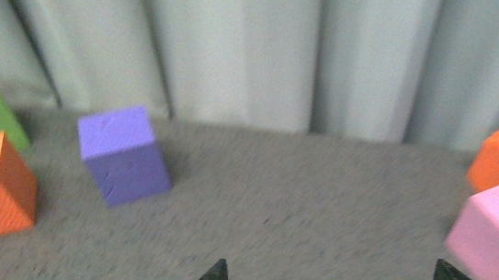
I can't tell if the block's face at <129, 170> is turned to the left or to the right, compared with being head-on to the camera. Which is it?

right

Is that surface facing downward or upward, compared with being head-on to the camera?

down

